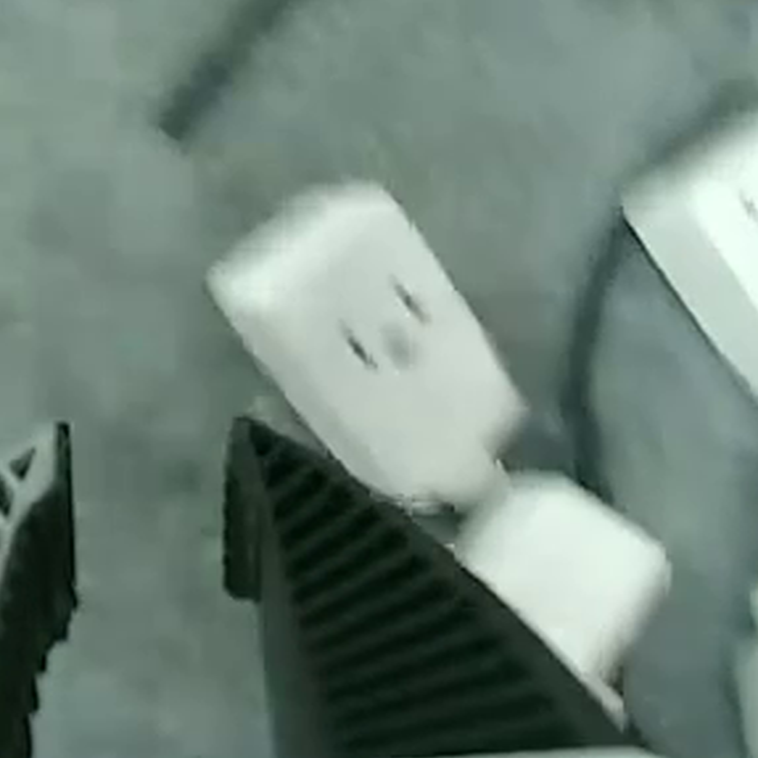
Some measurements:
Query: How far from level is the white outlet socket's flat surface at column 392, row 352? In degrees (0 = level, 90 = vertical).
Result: 17 deg
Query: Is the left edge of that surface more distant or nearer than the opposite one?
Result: nearer
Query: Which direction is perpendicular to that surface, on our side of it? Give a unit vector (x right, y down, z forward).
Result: [0.46, -0.03, -0.88]
